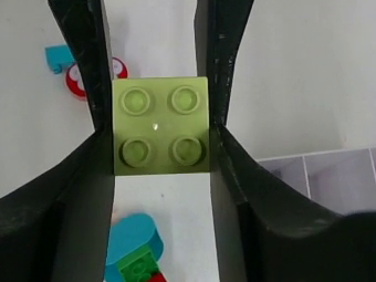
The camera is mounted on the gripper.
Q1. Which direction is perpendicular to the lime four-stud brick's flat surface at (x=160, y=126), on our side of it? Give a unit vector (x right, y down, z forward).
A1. x=0.06, y=-0.01, z=-1.00

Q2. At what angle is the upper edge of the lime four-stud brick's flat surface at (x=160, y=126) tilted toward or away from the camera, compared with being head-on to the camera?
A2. 2 degrees away

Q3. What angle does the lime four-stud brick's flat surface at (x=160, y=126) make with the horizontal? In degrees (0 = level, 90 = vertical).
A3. 15 degrees

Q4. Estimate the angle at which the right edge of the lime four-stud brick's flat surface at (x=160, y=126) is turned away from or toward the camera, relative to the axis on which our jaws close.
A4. 3 degrees away

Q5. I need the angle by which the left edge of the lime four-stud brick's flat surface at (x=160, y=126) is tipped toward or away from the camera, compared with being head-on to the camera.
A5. 0 degrees

